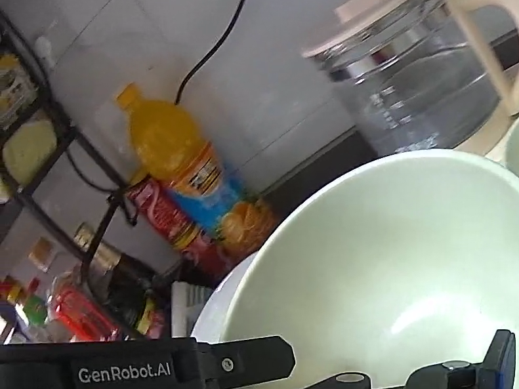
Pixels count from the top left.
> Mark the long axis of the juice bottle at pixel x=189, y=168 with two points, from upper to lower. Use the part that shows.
x=127, y=85 and x=258, y=248
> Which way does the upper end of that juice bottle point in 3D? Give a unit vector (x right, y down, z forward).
x=-0.65, y=-0.72, z=-0.24
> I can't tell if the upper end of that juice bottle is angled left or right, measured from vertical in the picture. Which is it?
left
